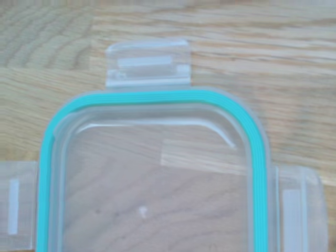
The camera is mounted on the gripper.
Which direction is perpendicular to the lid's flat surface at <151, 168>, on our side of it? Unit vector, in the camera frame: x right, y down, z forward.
[-0.28, -0.09, -0.96]

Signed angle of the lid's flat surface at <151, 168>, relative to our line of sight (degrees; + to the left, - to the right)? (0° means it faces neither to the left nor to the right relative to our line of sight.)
19

